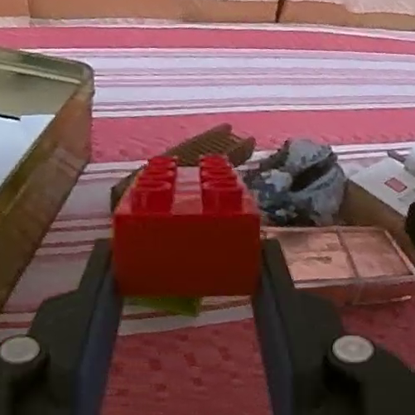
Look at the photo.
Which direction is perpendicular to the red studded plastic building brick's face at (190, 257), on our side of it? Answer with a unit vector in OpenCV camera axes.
x=0.07, y=0.29, z=-0.96

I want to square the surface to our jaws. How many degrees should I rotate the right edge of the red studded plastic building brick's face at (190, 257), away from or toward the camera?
Turn it 1° toward the camera.

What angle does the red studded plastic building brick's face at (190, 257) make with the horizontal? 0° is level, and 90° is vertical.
67°.

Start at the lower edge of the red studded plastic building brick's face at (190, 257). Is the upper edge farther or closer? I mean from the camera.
Closer.

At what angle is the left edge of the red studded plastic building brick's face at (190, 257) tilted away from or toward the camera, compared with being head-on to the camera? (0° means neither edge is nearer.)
2° toward.

